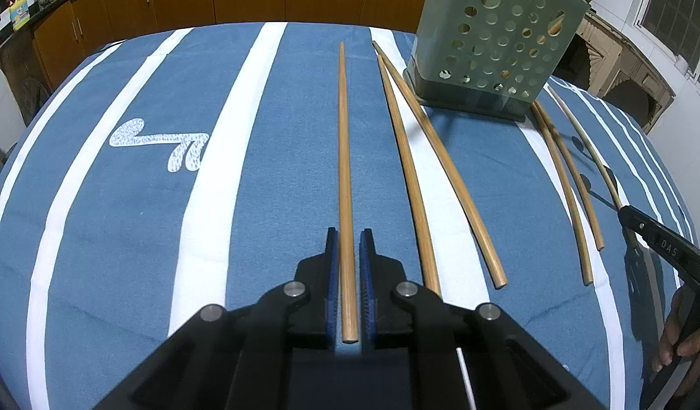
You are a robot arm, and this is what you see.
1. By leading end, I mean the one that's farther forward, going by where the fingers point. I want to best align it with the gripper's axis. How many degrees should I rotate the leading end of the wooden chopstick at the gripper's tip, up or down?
Turn it down by 35°.
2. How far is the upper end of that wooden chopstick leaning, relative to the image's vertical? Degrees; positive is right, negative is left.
-1
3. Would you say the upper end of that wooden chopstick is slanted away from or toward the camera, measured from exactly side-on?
Away from the camera.
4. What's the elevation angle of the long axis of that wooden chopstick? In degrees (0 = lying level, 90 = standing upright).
1°.
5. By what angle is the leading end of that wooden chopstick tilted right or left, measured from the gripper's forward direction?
Left by 2°.
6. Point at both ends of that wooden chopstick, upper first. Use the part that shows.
<342, 42> and <349, 343>
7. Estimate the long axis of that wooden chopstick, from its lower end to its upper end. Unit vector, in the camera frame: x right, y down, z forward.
x=-0.03, y=-0.84, z=0.54
